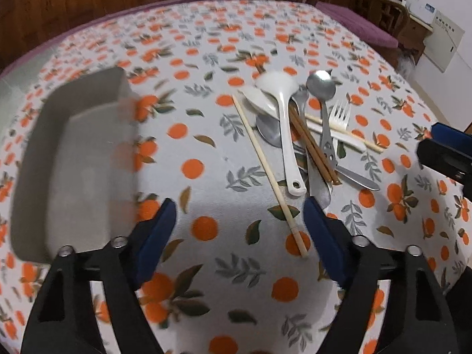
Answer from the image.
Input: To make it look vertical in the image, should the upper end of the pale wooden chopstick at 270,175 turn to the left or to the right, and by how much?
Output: Turn it to the right by 24 deg.
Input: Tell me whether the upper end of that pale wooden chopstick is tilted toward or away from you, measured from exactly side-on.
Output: Away from me.
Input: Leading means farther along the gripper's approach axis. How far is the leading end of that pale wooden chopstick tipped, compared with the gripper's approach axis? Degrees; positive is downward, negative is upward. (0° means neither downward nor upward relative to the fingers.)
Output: -40
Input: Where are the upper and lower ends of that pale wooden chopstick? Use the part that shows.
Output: 232,94 and 306,256
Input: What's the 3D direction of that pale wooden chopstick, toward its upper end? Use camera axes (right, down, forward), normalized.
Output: [-0.31, -0.85, 0.42]
